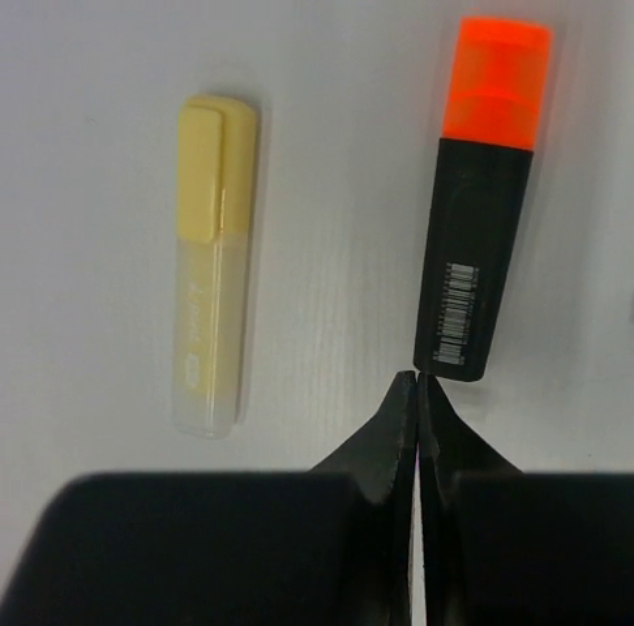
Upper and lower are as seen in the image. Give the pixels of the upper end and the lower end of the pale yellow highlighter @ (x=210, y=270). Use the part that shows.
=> (x=217, y=96) and (x=205, y=438)
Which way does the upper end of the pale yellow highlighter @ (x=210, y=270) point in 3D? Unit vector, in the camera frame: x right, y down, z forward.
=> (0.09, -0.95, -0.30)
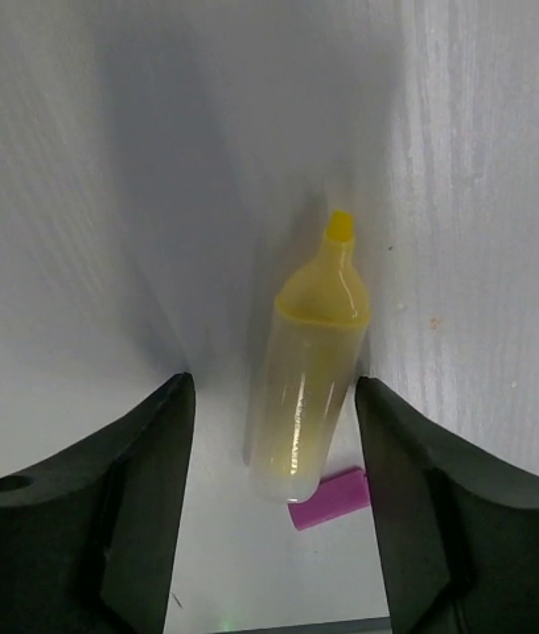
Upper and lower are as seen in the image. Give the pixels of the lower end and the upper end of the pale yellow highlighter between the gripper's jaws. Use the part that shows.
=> (x=275, y=499) and (x=343, y=211)
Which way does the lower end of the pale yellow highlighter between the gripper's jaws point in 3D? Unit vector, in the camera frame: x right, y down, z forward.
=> (-0.14, 0.82, 0.56)
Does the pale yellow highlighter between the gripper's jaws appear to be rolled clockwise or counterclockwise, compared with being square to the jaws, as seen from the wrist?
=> CW
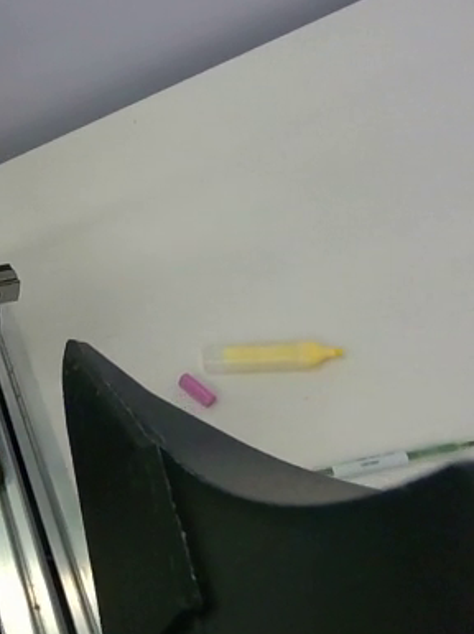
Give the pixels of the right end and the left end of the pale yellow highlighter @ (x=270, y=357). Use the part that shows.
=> (x=343, y=352) and (x=202, y=361)
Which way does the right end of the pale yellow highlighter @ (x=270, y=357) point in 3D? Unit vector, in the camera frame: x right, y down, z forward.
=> (0.99, -0.10, -0.06)
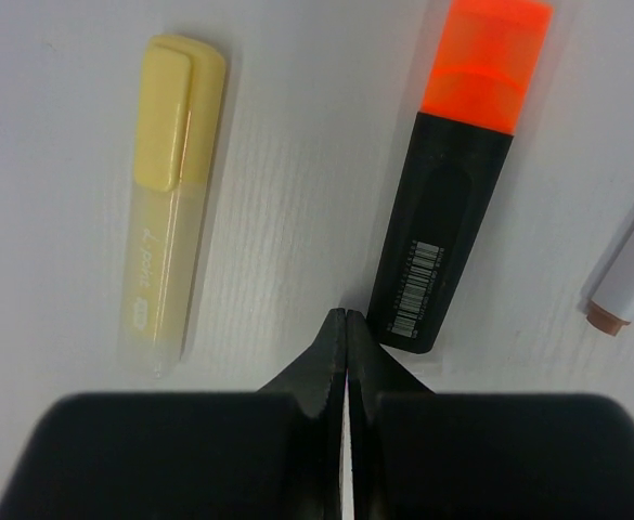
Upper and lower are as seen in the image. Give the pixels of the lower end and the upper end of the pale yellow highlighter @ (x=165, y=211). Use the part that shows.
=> (x=148, y=376) and (x=185, y=37)
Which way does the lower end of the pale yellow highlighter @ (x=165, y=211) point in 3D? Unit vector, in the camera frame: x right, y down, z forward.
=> (-0.22, 0.91, 0.35)
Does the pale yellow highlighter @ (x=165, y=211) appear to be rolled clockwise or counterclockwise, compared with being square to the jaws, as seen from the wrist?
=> CW
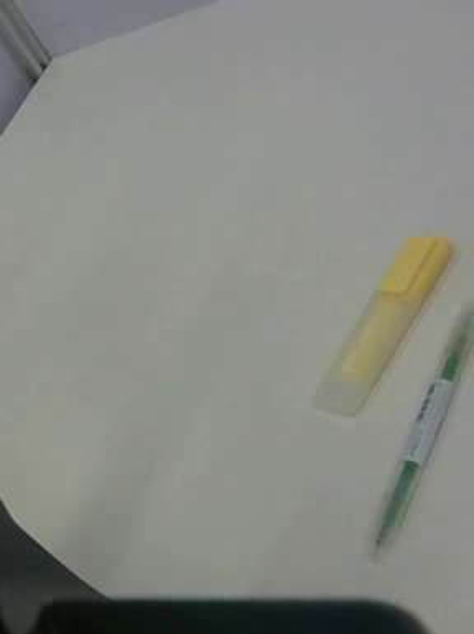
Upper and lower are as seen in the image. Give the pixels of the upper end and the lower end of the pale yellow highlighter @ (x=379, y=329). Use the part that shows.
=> (x=435, y=237) and (x=329, y=412)
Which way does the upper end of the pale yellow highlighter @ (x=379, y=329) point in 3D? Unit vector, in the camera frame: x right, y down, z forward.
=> (0.46, -0.83, 0.32)
